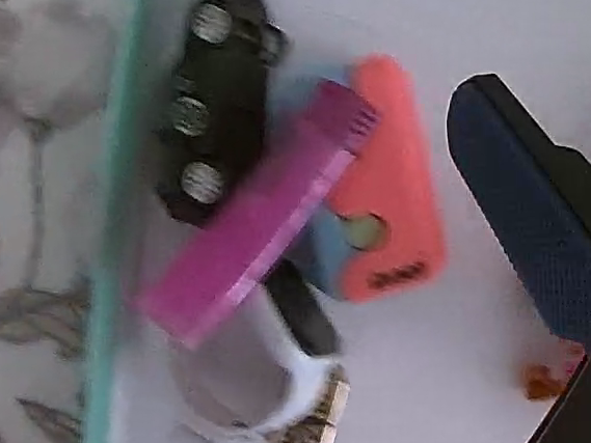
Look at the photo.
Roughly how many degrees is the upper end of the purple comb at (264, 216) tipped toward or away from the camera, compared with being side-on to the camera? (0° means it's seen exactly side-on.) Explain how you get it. Ends: upper (355, 92); lower (165, 332)
Axis, lower to upper (right, down, forward): [0.58, -0.81, 0.11]
Result: away from the camera by 5°
